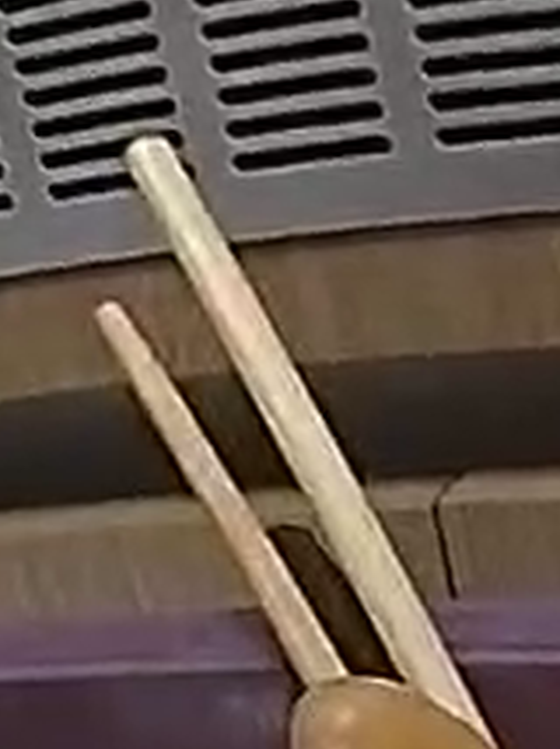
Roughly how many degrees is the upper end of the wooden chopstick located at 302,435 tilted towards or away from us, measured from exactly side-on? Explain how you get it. Ends: upper 136,138; lower 462,737
Axis, lower to upper (right, down, forward): [-0.43, -0.80, 0.41]
Result: Away by 23°
